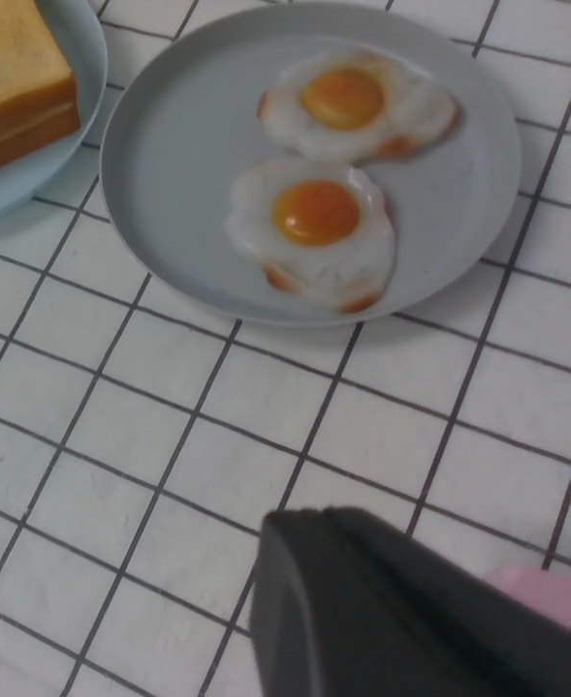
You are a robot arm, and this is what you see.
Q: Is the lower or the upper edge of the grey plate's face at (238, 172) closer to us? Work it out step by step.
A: Normal (right, down, forward): [0.04, -0.43, -0.90]
Result: The lower edge.
